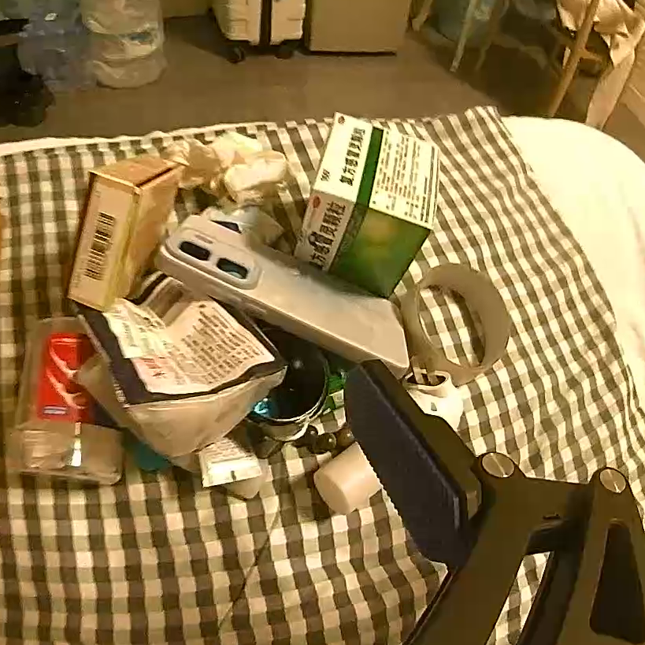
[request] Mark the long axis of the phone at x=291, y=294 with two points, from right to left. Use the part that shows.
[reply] x=414, y=353 and x=166, y=234
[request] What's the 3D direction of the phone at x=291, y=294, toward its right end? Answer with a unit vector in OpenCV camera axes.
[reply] x=0.88, y=0.42, z=0.23
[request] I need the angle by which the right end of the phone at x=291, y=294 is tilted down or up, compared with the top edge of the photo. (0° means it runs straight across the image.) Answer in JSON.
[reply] {"direction": "down", "degrees": 26}
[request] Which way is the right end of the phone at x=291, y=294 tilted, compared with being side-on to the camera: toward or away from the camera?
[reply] away
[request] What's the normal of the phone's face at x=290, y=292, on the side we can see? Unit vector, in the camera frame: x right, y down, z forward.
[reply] x=0.49, y=-0.70, z=-0.52
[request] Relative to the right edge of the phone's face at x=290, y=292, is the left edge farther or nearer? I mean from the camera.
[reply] nearer
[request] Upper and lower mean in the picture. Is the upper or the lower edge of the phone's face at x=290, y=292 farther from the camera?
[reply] the upper edge
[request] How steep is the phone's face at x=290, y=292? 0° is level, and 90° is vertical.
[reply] 29°
